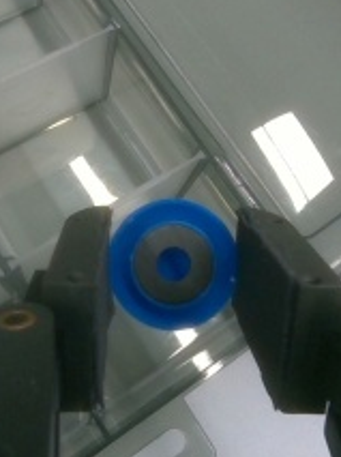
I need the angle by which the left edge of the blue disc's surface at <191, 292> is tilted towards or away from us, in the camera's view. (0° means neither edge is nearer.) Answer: 7° towards us
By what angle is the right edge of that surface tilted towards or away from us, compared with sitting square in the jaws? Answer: 1° towards us
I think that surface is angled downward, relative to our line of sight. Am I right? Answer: yes
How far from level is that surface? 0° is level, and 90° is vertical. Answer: 21°
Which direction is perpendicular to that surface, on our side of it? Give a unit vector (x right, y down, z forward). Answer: [0.08, 0.09, -0.99]
